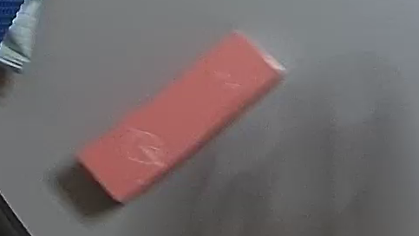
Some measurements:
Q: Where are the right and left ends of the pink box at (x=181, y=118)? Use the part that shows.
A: (x=262, y=48) and (x=98, y=183)
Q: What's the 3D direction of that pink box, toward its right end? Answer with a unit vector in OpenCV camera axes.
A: [0.72, -0.69, -0.03]
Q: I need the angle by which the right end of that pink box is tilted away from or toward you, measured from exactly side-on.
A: Toward me by 4 degrees
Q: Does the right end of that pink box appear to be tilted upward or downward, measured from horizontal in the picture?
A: Upward
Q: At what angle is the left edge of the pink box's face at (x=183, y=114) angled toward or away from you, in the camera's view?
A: Away from me by 6 degrees
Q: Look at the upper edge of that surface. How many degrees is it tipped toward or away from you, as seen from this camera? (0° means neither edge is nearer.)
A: Away from me by 1 degree
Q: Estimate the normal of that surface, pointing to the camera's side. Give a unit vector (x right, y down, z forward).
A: [-0.05, -0.02, -1.00]
